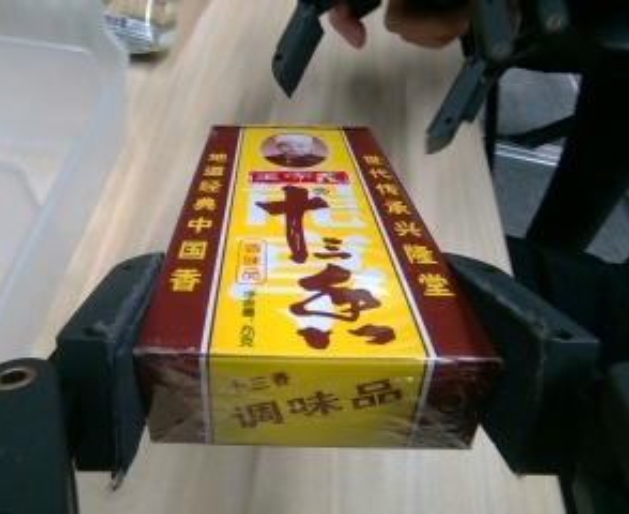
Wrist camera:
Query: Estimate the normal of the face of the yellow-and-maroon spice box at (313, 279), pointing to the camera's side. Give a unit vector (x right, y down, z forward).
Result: [0.08, -0.80, -0.59]
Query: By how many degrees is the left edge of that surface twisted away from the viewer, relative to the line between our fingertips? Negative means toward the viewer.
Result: -1
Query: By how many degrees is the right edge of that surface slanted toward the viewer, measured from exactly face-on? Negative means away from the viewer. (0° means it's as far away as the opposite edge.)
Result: -7
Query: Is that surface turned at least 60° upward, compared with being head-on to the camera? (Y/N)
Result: N
